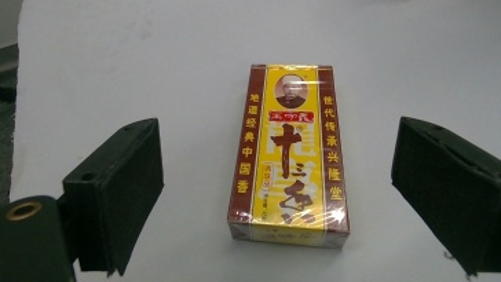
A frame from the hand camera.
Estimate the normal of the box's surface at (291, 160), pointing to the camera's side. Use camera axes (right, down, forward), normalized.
[-0.05, -0.58, -0.81]

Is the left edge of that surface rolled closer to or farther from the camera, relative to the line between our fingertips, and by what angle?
4 degrees farther from the camera

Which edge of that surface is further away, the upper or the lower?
The upper edge

